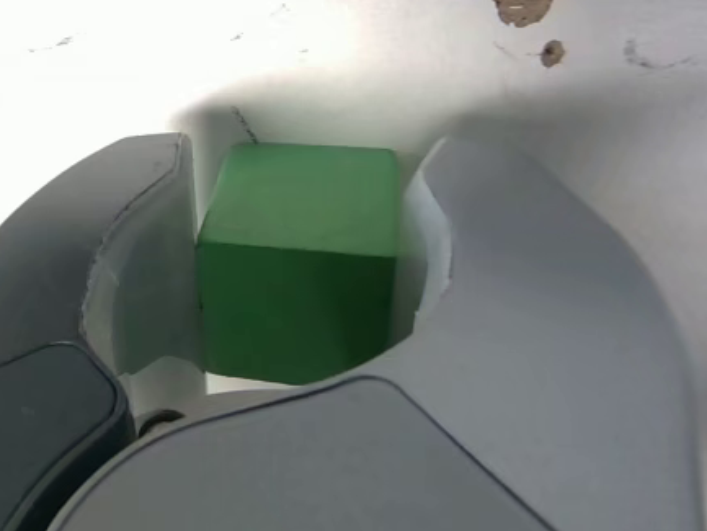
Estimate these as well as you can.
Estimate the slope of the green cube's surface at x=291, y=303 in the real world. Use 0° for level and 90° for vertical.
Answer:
12°
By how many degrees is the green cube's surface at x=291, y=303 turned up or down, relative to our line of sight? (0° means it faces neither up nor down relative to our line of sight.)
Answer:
down by 32°
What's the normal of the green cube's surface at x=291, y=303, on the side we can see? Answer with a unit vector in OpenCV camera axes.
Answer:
(0.00, 0.48, -0.88)
